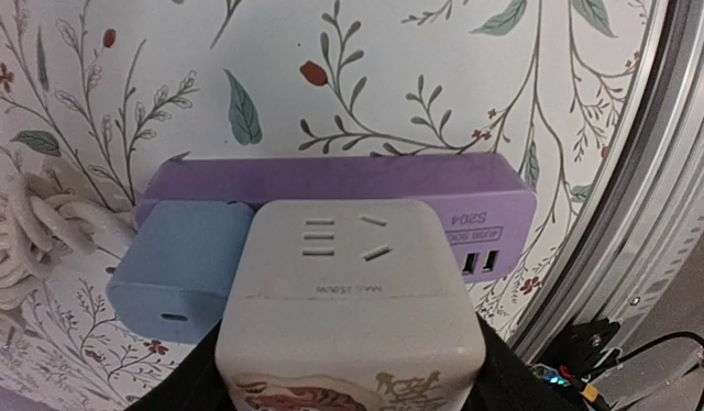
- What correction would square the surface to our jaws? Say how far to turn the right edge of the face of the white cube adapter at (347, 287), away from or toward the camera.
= 0°
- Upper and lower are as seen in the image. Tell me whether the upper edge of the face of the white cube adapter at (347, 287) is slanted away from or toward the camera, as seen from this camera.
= away
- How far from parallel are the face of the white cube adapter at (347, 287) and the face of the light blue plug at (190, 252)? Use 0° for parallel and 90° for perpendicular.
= 8°
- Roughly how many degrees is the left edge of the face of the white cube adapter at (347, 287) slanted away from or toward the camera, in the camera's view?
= 0°
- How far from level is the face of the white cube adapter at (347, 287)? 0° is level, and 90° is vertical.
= 88°
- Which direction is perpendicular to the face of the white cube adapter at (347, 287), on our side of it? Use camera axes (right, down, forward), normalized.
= (0.01, -0.83, -0.55)
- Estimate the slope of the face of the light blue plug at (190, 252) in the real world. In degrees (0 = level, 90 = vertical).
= 85°
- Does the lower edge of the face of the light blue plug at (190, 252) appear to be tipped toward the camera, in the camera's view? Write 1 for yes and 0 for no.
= 1
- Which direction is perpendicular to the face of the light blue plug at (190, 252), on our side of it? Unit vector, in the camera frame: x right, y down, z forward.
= (-0.02, -0.76, -0.65)
